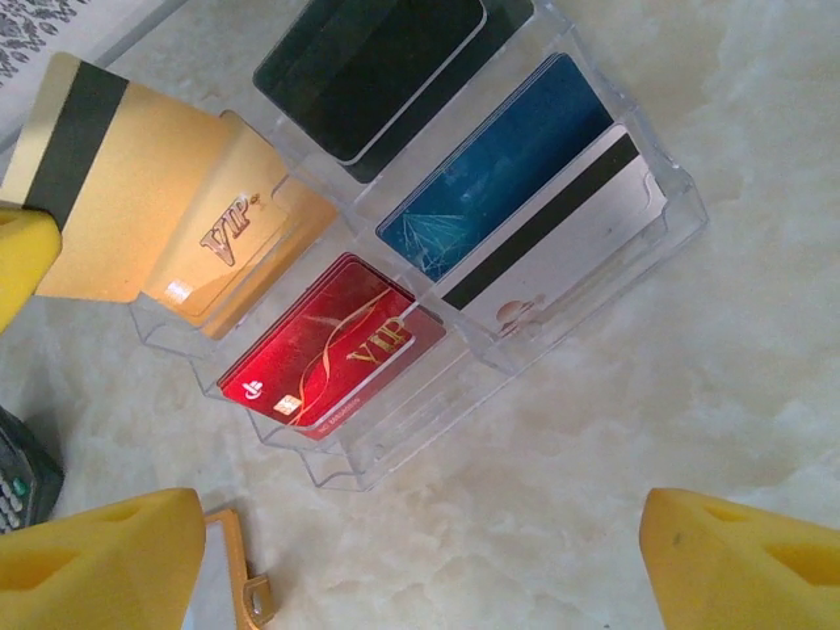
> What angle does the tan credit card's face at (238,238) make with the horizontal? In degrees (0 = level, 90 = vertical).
55°
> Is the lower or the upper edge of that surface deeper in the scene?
lower
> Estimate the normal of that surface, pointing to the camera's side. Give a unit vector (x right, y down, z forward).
[0.10, 0.50, -0.86]
